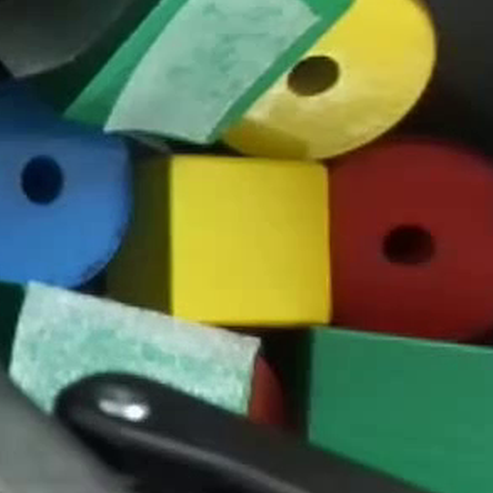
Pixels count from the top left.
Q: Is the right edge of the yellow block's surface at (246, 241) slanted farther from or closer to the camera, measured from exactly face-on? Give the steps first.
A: Normal (right, down, forward): [0.64, -0.12, -0.76]
Result: Farther from the camera
